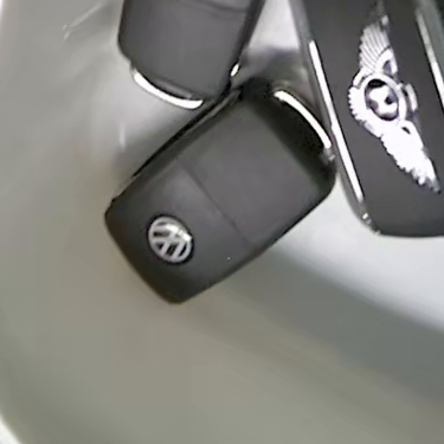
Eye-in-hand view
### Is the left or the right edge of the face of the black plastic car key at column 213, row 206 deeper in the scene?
left

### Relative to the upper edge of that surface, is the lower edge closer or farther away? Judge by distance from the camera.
farther away

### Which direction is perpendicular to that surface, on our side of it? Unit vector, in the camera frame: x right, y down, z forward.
x=-0.22, y=0.53, z=-0.82

